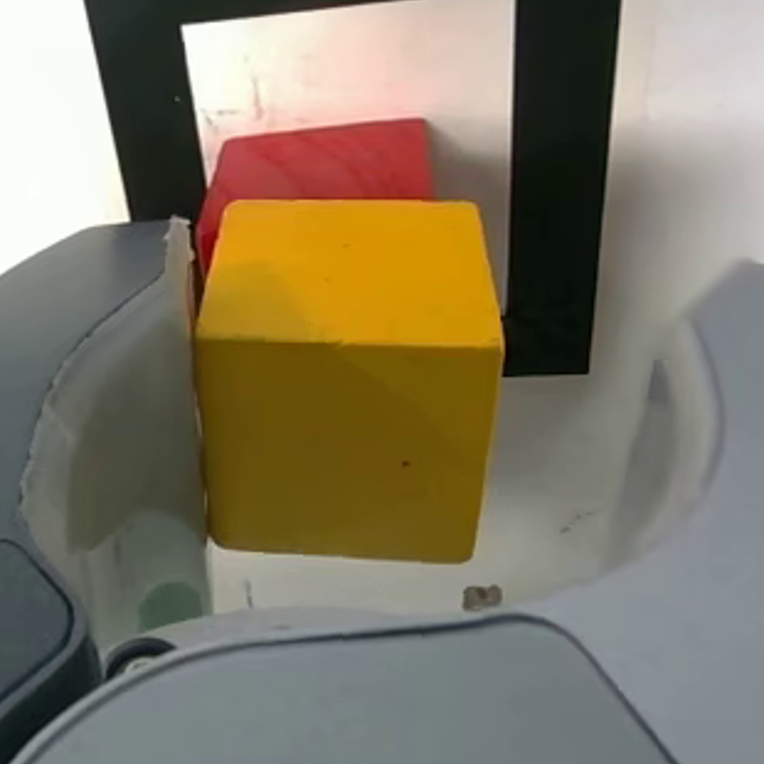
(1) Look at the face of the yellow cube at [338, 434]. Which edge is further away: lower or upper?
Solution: The lower edge.
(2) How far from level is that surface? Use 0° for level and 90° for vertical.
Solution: 11 degrees.
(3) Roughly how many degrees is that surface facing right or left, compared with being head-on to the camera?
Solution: Left by 3 degrees.
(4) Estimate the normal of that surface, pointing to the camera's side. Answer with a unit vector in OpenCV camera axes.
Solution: [0.00, 0.46, -0.89]
